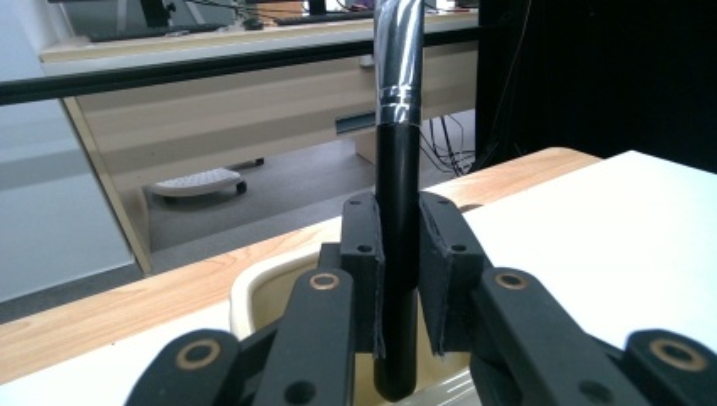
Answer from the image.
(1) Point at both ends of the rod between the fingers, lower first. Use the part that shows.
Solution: (401, 400) and (397, 0)
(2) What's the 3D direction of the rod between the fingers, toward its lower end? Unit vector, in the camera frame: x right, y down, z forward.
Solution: (0.01, 1.00, -0.01)
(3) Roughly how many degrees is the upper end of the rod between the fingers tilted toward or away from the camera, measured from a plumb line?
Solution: away from the camera by 30 degrees
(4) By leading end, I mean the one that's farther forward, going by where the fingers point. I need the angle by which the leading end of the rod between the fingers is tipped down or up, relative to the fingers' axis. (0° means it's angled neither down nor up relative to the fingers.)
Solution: up by 72 degrees
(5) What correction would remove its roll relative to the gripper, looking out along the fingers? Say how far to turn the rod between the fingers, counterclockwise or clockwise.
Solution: 0 degrees
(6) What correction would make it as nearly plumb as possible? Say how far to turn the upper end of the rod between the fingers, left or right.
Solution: 0 degrees
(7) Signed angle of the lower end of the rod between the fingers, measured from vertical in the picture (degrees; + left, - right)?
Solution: 0
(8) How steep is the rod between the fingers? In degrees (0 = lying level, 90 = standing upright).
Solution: 60 degrees
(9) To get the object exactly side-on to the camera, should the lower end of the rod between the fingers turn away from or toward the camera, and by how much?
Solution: turn it away from the camera by 1 degree
